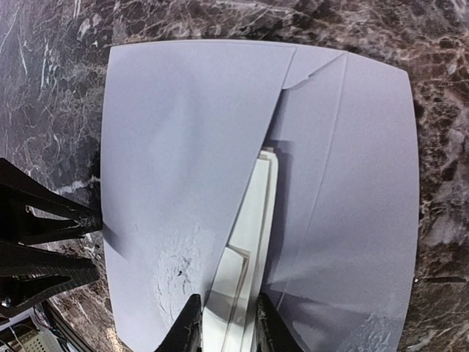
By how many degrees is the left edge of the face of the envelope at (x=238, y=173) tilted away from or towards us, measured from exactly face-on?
Away by 27 deg.
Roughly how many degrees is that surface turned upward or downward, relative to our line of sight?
Down by 10 deg.
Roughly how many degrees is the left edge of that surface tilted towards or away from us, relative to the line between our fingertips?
Away by 28 deg.
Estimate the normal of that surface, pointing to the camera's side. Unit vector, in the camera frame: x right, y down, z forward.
[-0.46, 0.17, -0.87]
